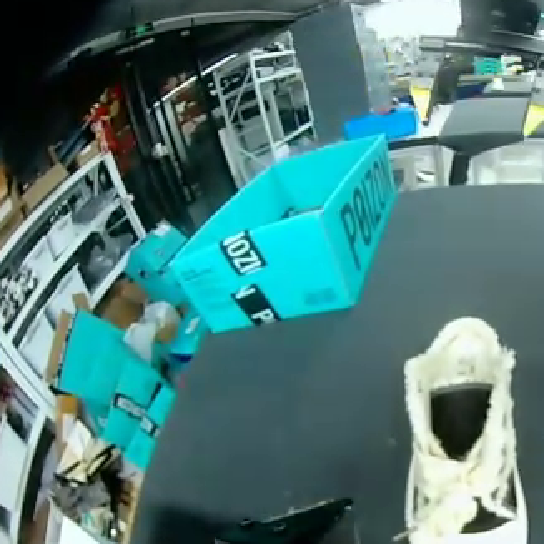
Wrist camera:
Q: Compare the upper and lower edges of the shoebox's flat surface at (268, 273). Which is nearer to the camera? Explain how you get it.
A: Normal (right, down, forward): [-0.33, 0.59, -0.74]
Result: the upper edge
